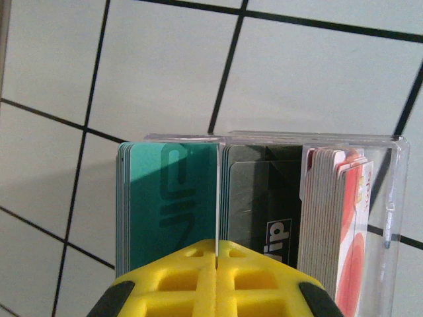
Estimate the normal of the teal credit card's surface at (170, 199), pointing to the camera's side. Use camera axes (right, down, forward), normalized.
x=0.40, y=0.02, z=-0.92
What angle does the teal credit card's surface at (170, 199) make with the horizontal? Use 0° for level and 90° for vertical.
43 degrees
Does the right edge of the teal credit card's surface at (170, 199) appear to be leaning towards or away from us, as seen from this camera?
away from us
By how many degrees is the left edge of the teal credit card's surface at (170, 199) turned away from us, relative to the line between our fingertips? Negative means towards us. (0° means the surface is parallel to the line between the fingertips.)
-24
